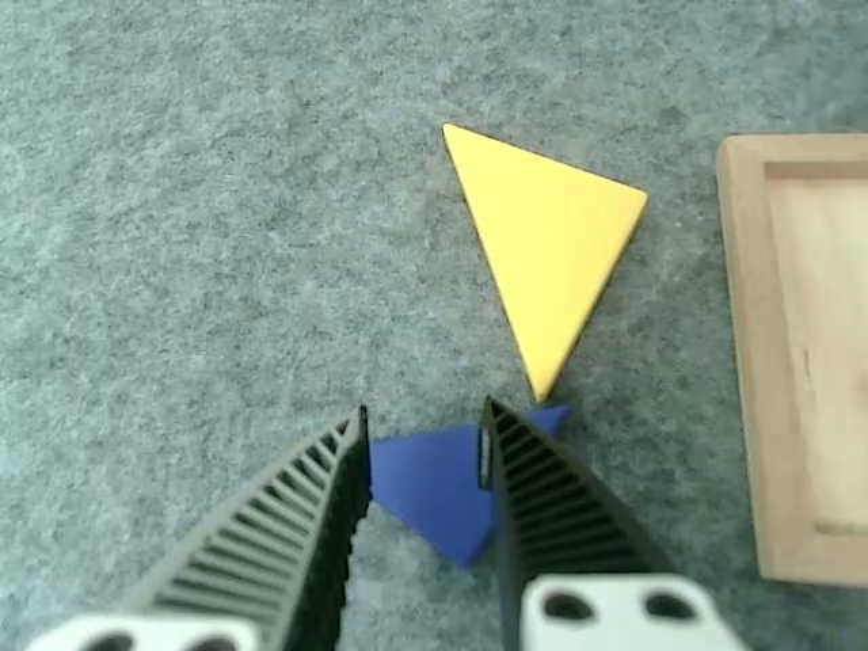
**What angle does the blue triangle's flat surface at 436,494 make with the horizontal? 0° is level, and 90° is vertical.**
2 degrees

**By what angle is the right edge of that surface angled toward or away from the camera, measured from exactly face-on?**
toward the camera by 8 degrees

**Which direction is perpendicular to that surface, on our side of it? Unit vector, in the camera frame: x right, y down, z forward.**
(-0.14, -0.34, -0.93)

